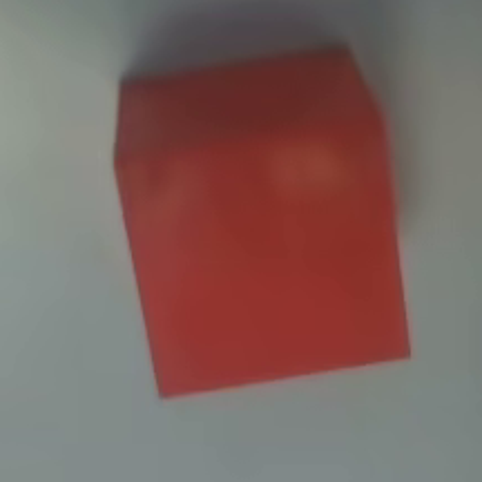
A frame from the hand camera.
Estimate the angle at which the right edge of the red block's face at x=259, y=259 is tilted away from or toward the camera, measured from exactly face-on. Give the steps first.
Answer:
Normal (right, down, forward): [0.08, 0.39, -0.92]
Result: 6° away from the camera
